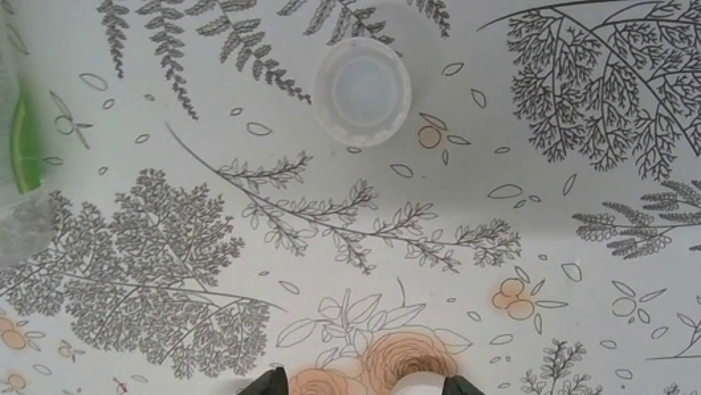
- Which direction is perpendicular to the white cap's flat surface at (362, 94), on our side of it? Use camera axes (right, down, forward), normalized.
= x=-0.16, y=0.24, z=-0.96
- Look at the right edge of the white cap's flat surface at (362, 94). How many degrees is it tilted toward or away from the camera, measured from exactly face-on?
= 8° toward the camera
